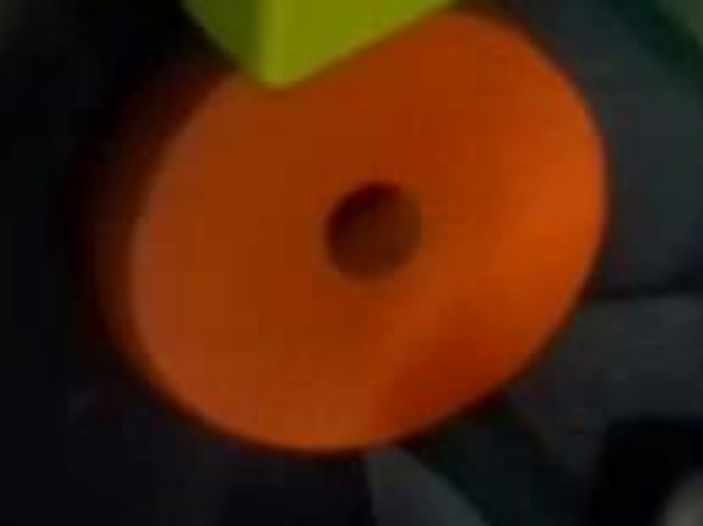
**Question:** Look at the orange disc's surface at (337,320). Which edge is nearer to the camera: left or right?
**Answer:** The left edge

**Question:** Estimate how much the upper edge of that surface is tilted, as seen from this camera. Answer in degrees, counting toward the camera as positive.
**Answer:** 28

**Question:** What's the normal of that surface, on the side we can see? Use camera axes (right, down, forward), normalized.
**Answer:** [0.37, 0.42, -0.83]

